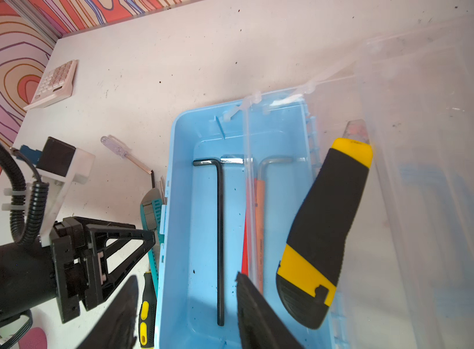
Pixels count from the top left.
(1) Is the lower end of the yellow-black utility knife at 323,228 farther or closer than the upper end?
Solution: Closer.
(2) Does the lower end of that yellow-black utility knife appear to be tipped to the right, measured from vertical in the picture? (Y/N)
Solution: N
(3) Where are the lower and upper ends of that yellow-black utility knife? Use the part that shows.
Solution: 292,318 and 353,139
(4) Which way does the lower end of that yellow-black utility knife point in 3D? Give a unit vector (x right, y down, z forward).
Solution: x=-0.39, y=0.88, z=-0.27
